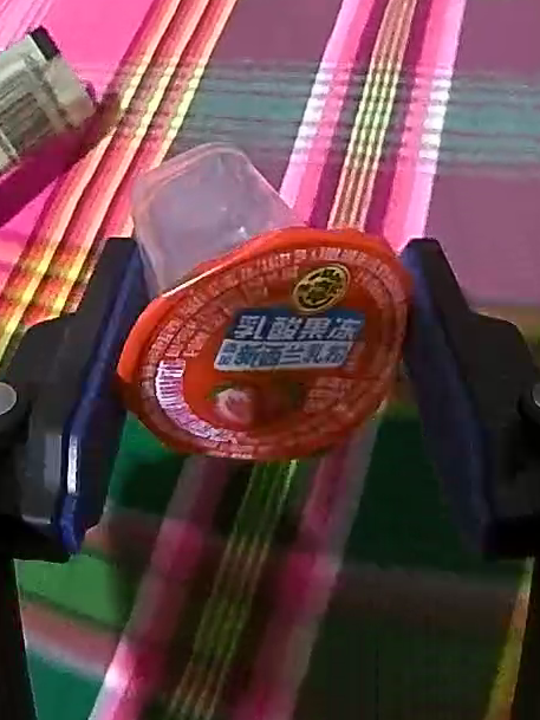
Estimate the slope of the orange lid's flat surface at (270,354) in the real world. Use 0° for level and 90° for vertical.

70 degrees

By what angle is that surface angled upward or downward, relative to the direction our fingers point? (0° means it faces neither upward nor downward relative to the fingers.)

8 degrees down

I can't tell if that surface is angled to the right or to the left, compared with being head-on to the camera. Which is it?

right

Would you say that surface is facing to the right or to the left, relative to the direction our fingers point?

right

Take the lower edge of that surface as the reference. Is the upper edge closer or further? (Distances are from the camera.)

closer

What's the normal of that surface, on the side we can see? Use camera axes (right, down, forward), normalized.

x=0.28, y=0.68, z=-0.68

